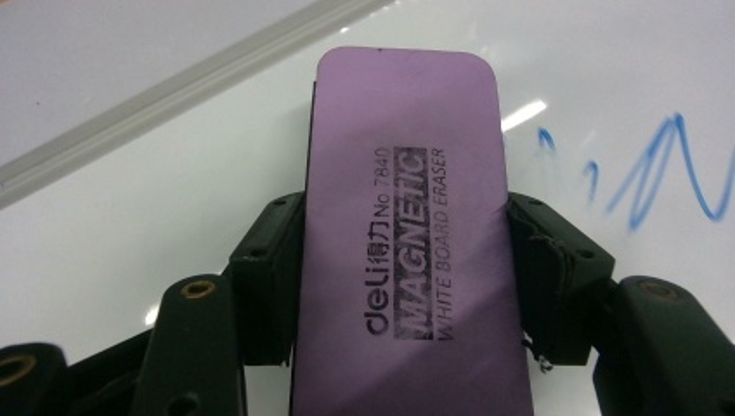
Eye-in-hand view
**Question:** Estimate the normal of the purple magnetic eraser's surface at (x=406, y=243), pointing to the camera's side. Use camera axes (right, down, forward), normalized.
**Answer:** (0.03, -0.31, -0.95)

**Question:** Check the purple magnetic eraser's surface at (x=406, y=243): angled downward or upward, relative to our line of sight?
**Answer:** Upward.

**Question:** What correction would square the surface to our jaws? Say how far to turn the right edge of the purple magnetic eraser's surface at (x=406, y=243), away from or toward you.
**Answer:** Turn it toward me by 2°.

